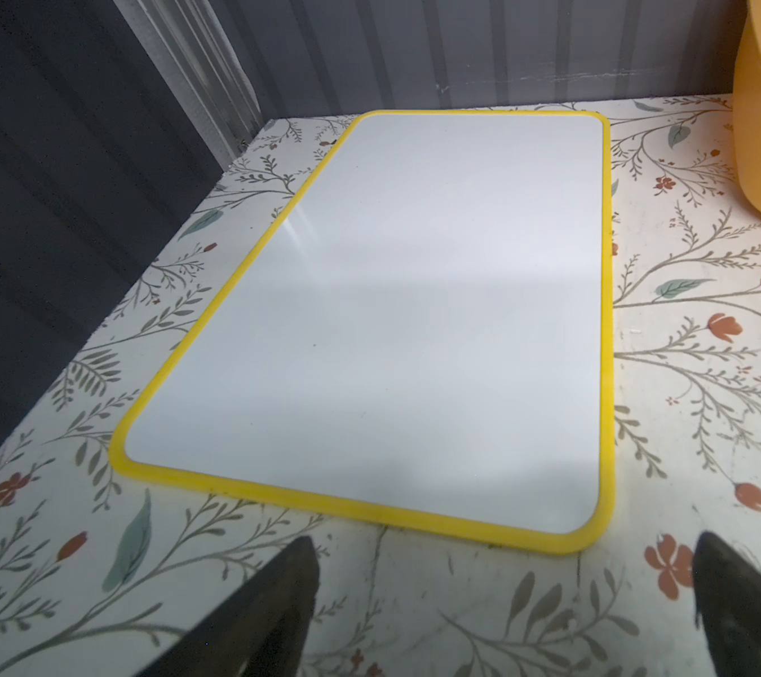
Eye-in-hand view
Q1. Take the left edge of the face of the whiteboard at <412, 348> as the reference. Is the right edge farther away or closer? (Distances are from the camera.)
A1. Closer.

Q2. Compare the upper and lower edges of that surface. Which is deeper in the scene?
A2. The upper edge.

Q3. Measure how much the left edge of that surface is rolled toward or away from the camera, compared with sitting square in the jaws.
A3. 4 degrees away from the camera.

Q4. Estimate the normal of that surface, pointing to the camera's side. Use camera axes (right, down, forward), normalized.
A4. (-0.32, -0.60, -0.73)

